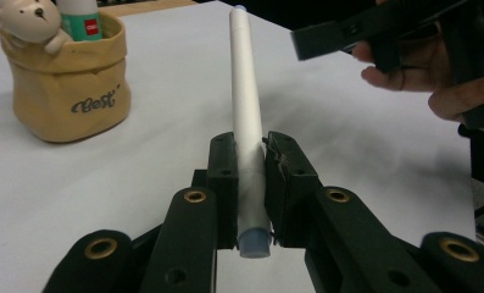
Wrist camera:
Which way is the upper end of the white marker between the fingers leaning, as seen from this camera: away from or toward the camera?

away from the camera

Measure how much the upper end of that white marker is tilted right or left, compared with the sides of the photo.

3 degrees left

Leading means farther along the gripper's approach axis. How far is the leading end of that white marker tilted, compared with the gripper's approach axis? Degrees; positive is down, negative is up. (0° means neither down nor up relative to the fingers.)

-42

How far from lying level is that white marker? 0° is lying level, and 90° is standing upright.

17 degrees

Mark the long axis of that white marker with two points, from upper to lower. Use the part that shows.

[239, 6] and [254, 257]

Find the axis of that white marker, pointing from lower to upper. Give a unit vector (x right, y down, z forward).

[-0.04, -0.87, 0.50]

